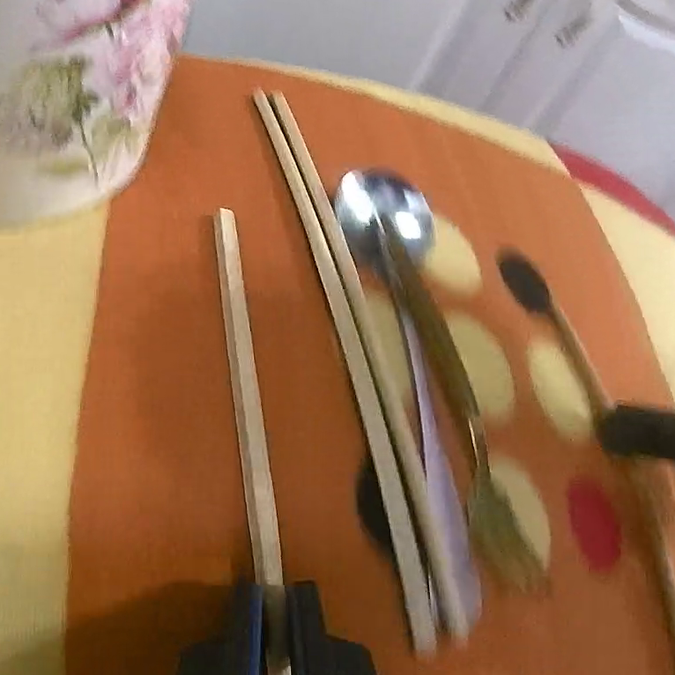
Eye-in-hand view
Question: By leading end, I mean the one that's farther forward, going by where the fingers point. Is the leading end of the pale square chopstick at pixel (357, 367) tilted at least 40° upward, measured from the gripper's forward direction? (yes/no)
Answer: yes

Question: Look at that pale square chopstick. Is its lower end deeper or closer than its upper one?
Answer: closer

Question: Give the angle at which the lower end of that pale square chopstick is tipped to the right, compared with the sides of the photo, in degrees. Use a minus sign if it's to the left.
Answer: 17

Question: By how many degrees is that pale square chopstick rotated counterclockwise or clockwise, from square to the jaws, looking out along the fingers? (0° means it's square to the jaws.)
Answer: counterclockwise by 14°

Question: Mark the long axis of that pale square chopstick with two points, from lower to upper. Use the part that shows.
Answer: (432, 653) and (261, 91)

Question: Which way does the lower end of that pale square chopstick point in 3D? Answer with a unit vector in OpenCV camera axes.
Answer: x=0.25, y=0.83, z=-0.49

